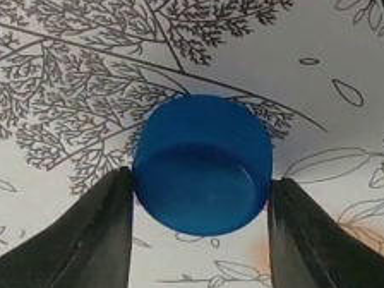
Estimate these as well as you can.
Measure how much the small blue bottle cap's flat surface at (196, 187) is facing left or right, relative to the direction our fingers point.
Left by 5°.
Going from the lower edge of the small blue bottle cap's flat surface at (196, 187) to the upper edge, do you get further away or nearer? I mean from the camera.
Nearer.
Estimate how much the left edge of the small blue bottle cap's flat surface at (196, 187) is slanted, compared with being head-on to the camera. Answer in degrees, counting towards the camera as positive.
-7
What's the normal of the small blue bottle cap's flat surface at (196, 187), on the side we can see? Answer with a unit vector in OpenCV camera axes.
[-0.10, 0.54, -0.84]
